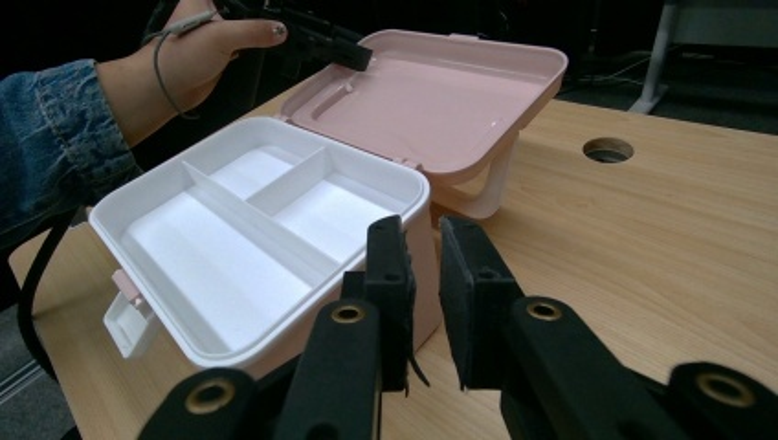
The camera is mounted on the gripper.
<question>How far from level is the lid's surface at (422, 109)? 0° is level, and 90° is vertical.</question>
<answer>6°.</answer>
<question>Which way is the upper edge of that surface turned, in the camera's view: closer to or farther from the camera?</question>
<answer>Farther from the camera.</answer>
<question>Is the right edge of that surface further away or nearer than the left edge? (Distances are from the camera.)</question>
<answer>Nearer.</answer>
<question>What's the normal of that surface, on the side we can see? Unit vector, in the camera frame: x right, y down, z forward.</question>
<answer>x=-0.23, y=-0.66, z=-0.72</answer>
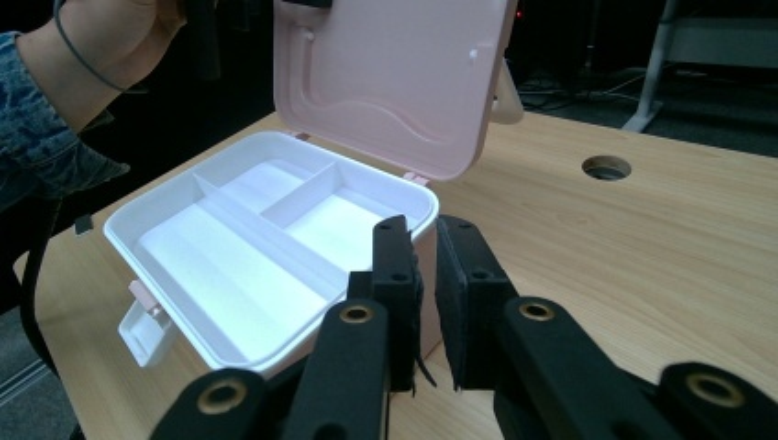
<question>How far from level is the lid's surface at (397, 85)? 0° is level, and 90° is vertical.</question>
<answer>69°.</answer>
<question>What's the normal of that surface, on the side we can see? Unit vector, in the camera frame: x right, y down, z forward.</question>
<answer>x=-0.63, y=0.29, z=-0.72</answer>
